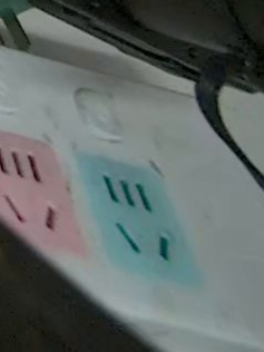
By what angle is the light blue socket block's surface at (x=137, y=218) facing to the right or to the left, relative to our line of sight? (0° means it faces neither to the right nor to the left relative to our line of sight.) To the right by 48°
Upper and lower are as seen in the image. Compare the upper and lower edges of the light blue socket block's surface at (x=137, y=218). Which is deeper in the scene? The upper edge
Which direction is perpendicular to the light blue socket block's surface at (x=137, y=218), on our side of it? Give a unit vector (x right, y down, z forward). [0.71, -0.28, -0.64]
